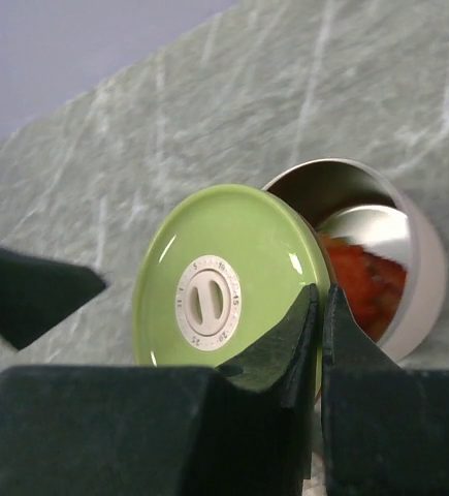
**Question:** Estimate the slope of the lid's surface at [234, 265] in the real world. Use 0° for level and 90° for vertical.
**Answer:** 9°.

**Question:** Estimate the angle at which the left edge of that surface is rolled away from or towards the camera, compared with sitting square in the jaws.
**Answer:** Away from the camera by 29°.

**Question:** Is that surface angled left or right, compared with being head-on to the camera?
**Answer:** Left.

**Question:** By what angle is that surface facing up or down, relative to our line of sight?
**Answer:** Up by 2°.

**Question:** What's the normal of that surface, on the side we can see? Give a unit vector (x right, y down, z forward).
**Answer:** x=-0.71, y=-0.06, z=-0.70

